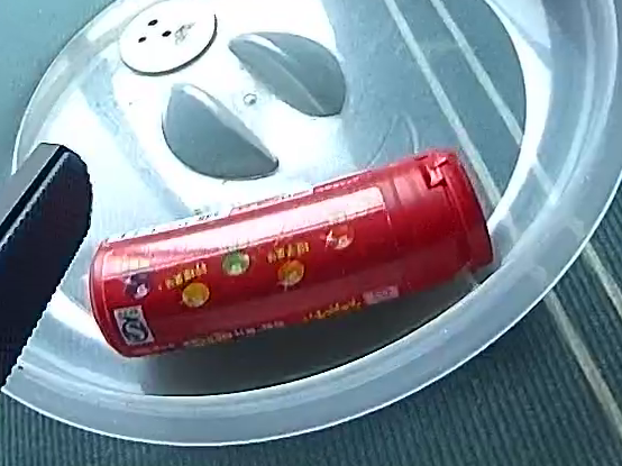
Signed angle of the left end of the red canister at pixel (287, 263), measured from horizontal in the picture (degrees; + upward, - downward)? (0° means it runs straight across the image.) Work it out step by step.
Ends: left (93, 312); right (477, 198)
Result: -17

